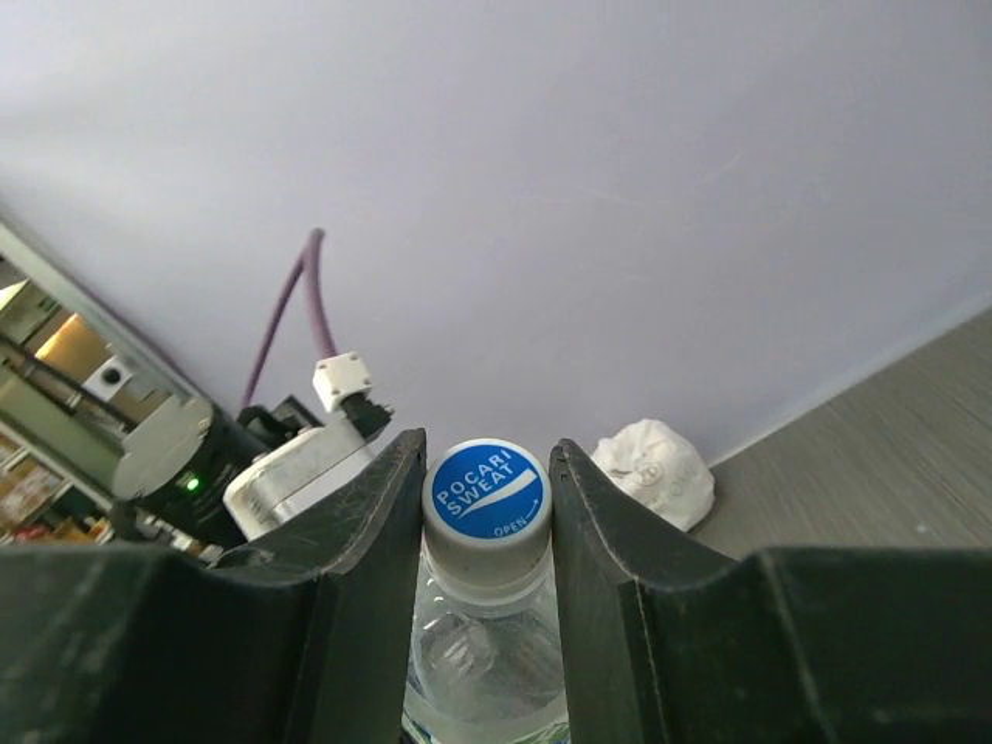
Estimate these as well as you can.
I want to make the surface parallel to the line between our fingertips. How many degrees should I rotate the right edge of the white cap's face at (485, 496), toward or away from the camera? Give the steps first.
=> Normal (right, down, forward): (-0.01, -0.71, -0.70)
Line between the fingertips: (1.00, 0.01, 0.00)
Result: turn it away from the camera by 1°
